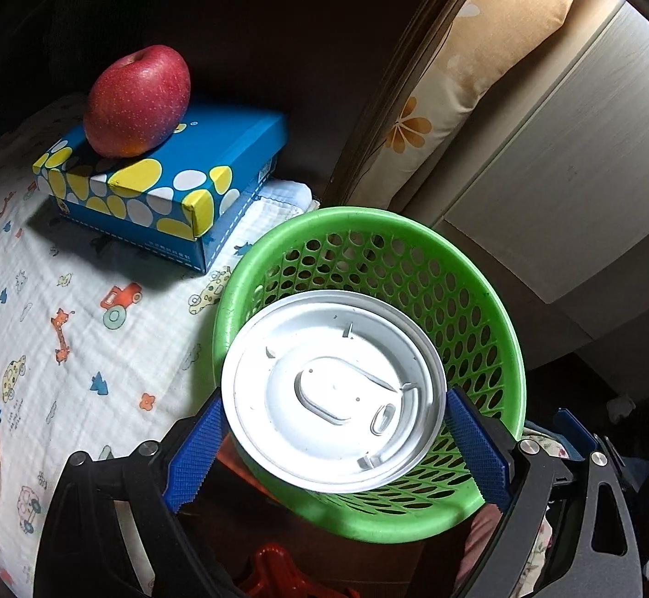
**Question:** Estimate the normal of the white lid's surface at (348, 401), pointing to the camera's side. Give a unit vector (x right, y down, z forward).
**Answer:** (0.07, -0.53, -0.85)

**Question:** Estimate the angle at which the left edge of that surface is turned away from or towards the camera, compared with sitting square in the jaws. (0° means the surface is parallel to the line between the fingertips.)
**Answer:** 5 degrees towards

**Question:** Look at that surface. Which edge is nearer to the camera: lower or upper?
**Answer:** Lower

